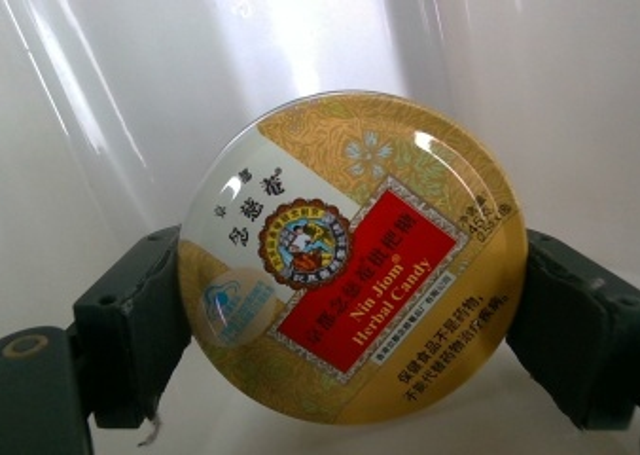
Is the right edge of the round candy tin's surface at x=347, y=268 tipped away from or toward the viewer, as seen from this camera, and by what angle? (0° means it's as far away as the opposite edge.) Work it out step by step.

Normal (right, down, forward): [0.04, 0.27, -0.96]
Result: Away from the viewer by 6°

